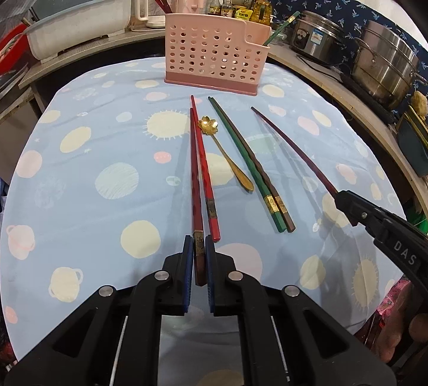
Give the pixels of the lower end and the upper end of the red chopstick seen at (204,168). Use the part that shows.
(216,242) and (191,95)

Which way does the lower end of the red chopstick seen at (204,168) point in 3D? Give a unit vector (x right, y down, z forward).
[0.16, 0.84, -0.52]

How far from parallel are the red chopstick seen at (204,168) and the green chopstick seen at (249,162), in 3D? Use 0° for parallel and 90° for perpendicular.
9°

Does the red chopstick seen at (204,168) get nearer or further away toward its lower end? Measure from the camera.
Nearer

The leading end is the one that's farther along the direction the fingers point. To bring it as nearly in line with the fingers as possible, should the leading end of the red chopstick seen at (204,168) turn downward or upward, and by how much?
Turn it 42° down

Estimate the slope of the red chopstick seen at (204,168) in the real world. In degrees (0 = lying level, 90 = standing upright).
1°

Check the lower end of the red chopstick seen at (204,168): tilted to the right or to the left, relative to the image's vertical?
Right

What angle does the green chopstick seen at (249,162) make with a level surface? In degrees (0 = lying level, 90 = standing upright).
1°

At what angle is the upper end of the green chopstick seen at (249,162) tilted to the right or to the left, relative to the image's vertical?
29° left

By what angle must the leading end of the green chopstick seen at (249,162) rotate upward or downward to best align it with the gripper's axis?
Turn it 43° down

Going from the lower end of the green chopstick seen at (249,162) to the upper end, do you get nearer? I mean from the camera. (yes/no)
No

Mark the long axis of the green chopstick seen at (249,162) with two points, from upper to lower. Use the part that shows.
(208,97) and (283,231)

